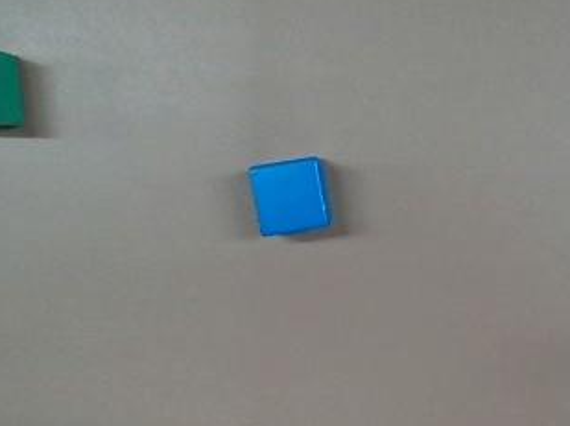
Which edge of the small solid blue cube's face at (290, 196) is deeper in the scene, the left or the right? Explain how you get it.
Normal (right, down, forward): (-0.15, 0.03, -0.99)
Result: left
